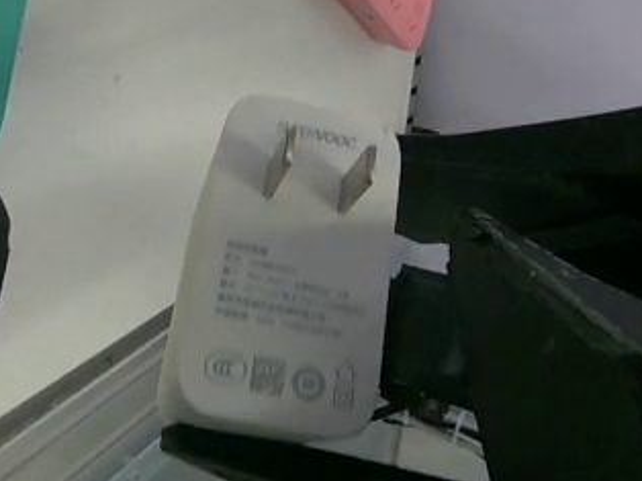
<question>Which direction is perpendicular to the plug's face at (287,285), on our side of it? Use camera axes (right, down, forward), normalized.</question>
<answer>[0.28, -0.22, -0.94]</answer>
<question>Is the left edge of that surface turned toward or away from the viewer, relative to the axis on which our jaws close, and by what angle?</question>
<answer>12 degrees toward the viewer</answer>
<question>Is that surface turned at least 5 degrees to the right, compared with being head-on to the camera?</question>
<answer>yes</answer>
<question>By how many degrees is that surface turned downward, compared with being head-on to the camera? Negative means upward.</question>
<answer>-10</answer>
